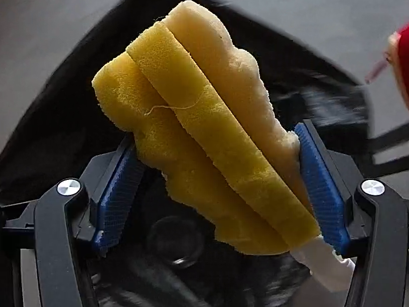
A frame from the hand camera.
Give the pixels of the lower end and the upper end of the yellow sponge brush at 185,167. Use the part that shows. 274,261 and 105,64
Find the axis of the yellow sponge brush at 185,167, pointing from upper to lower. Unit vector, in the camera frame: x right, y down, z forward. (0.63, 0.76, 0.19)
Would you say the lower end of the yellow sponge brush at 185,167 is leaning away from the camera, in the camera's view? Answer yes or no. yes
